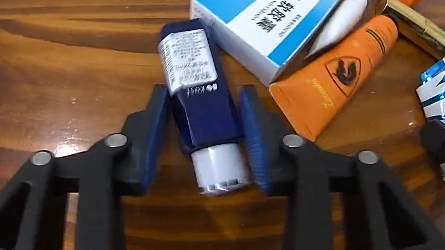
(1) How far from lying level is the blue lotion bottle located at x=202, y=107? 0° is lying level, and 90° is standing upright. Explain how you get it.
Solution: Ends: upper x=177, y=21; lower x=228, y=192
Axis, lower to upper (right, down, forward): x=-0.30, y=-0.94, z=0.18
Up: x=0.11, y=-0.28, z=-0.95
Result: 3 degrees.
